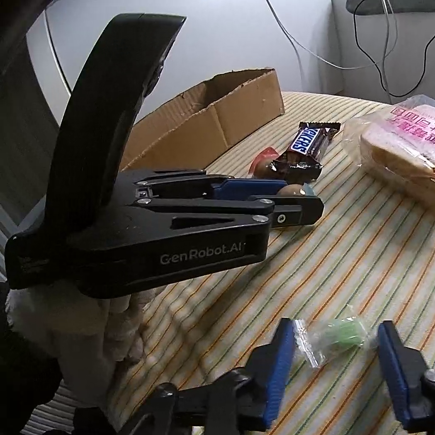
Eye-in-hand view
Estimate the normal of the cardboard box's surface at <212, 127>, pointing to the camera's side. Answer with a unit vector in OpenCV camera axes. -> [0.60, 0.37, -0.71]
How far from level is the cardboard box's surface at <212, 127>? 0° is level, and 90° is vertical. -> 84 degrees
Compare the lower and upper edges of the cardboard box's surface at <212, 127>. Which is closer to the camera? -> the upper edge
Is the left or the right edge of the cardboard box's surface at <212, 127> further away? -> the right edge
